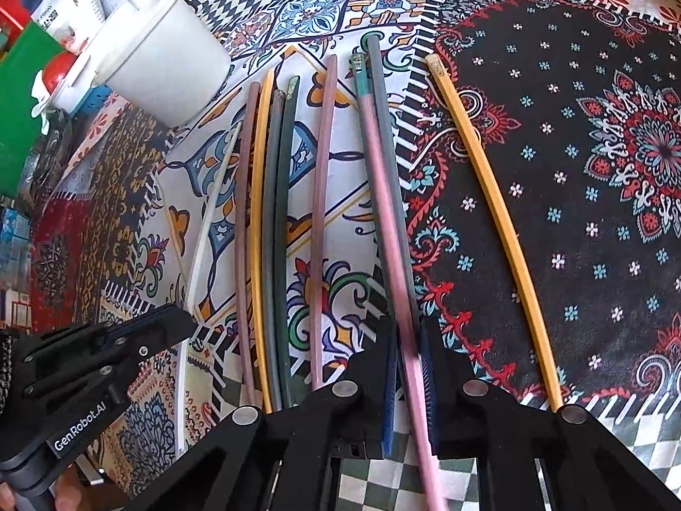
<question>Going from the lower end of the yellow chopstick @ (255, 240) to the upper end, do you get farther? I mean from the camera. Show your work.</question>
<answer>Ends: upper (271, 68); lower (269, 413)
Axis, lower to upper (right, down, forward): [-0.08, -0.97, 0.23]
Result: Yes</answer>
